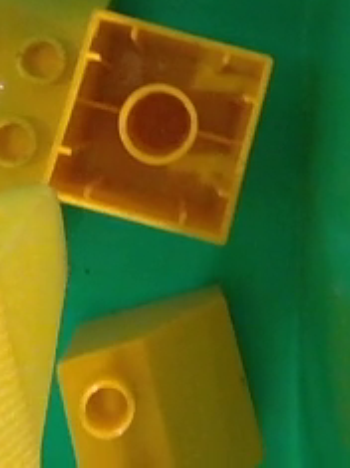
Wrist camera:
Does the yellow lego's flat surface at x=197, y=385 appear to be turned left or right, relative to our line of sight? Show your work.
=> Normal (right, down, forward): (0.83, -0.16, -0.53)
Result: right
